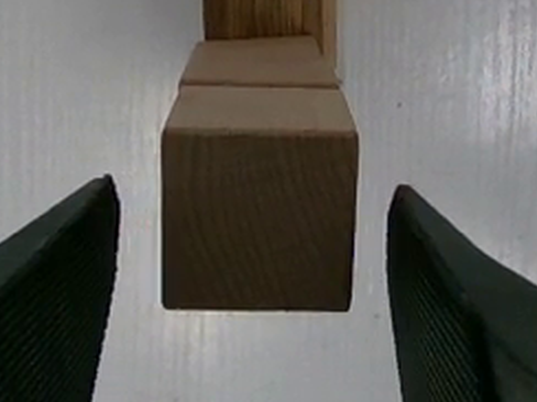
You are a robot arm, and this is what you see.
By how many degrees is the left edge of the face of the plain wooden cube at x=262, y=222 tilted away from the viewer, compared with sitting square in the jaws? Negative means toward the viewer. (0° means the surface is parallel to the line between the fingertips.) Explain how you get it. Normal (right, down, forward): [0.03, 0.26, -0.97]
Line between the fingertips: [1.00, 0.01, -0.02]
Result: -3
